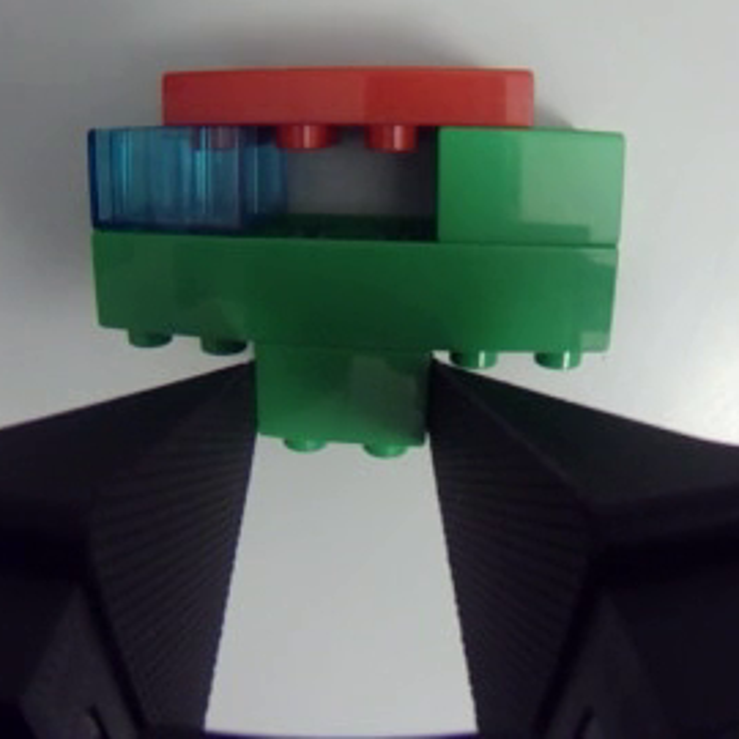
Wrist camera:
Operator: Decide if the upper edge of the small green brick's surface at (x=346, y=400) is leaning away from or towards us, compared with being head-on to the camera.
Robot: Towards
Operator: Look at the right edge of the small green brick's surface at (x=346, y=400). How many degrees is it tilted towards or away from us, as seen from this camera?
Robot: Towards by 4°
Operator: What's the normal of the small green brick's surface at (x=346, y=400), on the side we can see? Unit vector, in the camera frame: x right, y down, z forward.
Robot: [-0.03, 0.40, -0.92]
